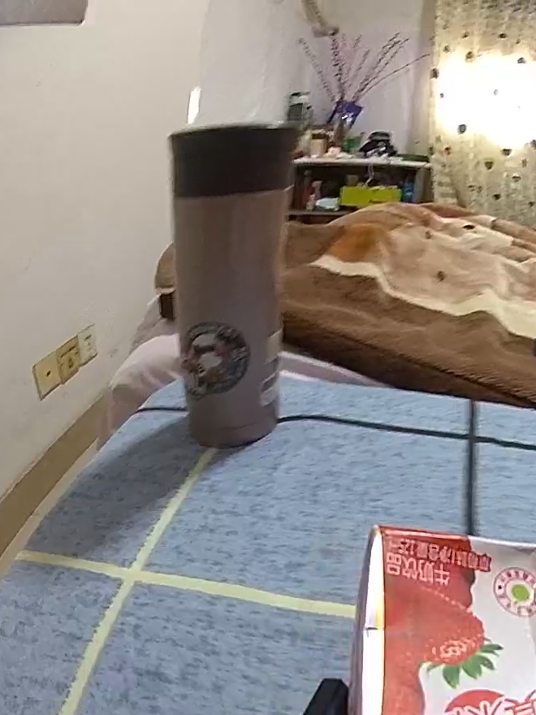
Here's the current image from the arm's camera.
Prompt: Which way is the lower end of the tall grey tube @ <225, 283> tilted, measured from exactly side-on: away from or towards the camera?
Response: away from the camera

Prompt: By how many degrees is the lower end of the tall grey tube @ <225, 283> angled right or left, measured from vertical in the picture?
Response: left by 1°

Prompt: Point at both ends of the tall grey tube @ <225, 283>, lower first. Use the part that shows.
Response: <232, 445> and <237, 124>

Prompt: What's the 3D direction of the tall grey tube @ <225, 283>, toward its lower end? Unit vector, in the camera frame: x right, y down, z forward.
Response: [0.02, 0.92, 0.39]

